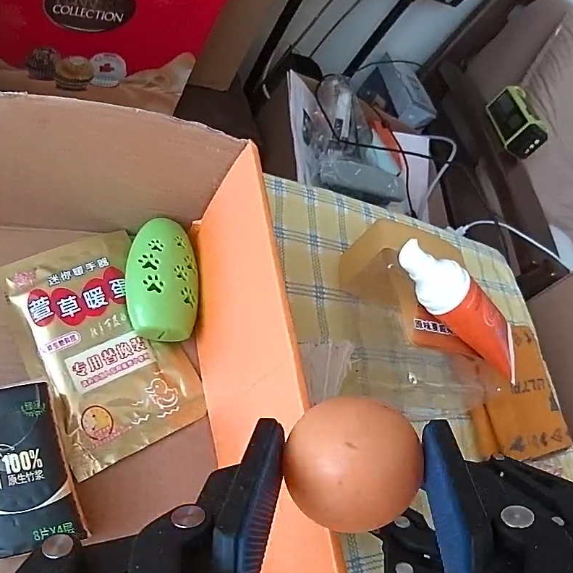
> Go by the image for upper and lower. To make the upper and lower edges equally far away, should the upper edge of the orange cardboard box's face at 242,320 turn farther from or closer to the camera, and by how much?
turn it closer to the camera by 7 degrees
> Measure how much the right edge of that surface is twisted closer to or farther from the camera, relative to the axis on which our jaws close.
closer by 51 degrees
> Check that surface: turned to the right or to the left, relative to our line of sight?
left
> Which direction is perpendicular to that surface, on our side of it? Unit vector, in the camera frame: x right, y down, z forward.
x=-0.85, y=-0.10, z=-0.52
